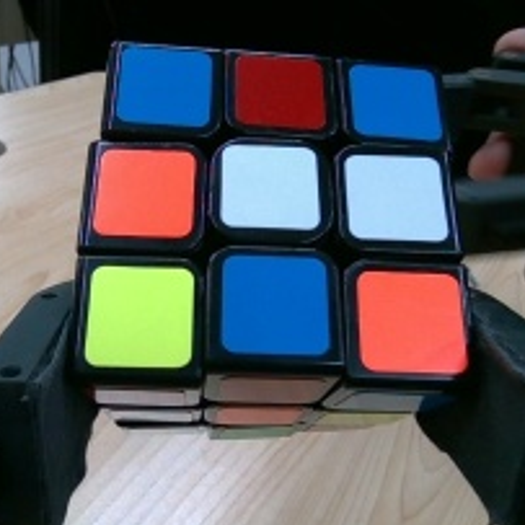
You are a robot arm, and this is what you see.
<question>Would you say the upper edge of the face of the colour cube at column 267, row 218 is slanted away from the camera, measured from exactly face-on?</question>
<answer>Yes.</answer>
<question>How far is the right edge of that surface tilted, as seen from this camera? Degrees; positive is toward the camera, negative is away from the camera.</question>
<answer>1</answer>
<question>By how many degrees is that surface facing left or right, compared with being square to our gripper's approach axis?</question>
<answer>Left by 9 degrees.</answer>
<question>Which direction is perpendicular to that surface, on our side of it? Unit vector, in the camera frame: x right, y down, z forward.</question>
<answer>x=-0.03, y=-0.31, z=-0.95</answer>
